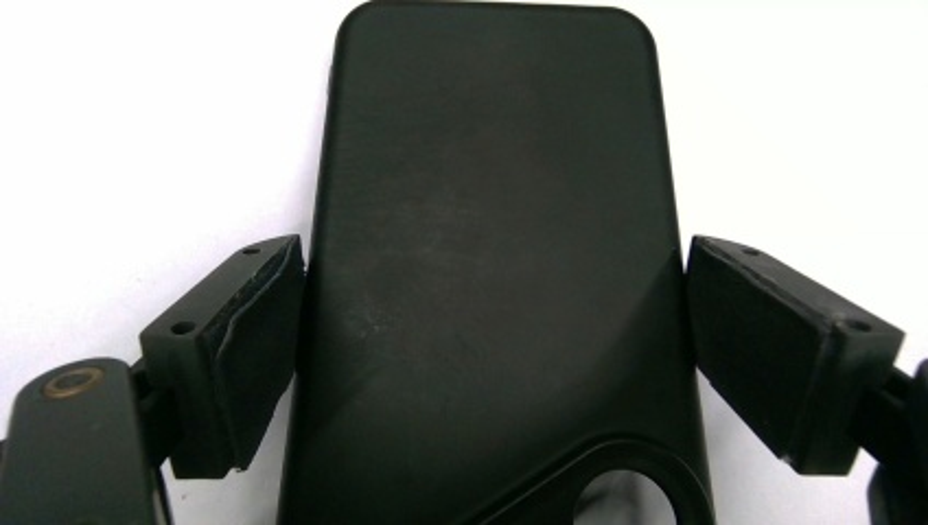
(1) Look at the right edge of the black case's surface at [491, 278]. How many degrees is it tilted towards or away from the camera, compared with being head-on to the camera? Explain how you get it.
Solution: Normal (right, down, forward): [0.04, -0.27, -0.96]
Result: 6° away
